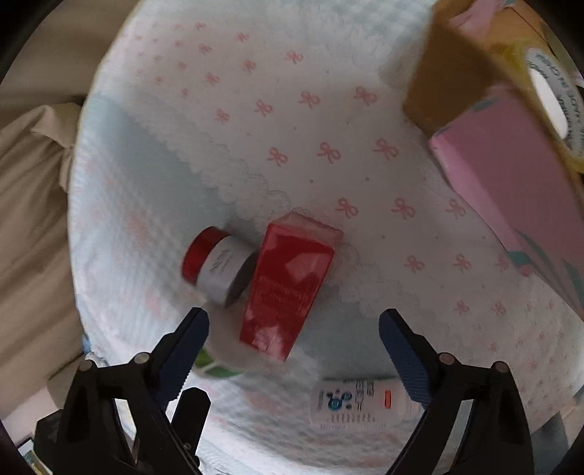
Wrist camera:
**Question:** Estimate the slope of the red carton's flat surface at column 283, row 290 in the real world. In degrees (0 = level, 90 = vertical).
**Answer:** 5 degrees

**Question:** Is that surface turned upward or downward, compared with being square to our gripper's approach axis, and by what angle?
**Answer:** down by 3 degrees

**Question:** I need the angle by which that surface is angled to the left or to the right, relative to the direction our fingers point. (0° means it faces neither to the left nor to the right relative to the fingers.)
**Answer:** left by 12 degrees

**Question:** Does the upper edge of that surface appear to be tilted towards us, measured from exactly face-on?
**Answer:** yes

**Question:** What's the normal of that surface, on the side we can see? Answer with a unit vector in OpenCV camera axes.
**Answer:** [-0.22, 0.26, -0.94]

